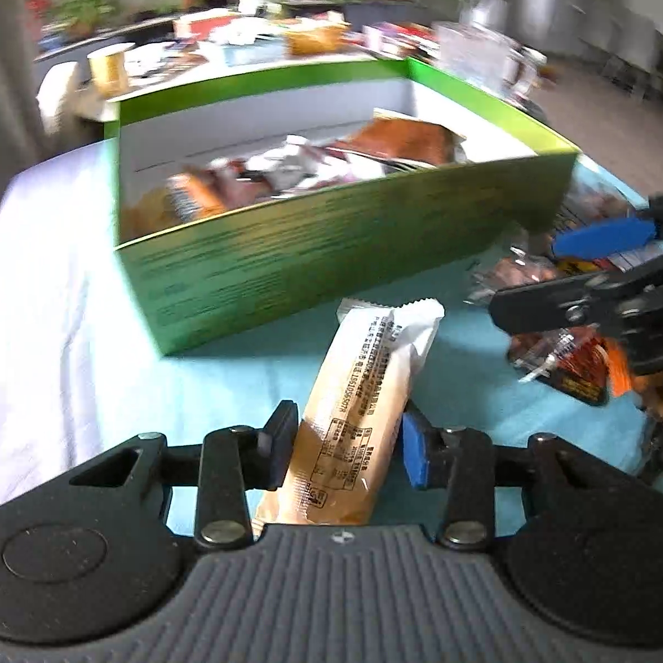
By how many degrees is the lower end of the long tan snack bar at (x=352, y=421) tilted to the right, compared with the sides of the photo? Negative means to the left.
-21
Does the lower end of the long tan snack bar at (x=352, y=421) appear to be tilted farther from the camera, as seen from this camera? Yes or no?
no
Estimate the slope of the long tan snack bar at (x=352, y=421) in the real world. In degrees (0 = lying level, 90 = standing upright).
9°
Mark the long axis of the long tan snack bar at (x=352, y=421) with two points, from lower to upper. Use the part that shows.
(x=298, y=552) and (x=402, y=286)
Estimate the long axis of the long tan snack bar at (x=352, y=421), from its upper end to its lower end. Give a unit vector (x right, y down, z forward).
[-0.37, 0.80, -0.47]
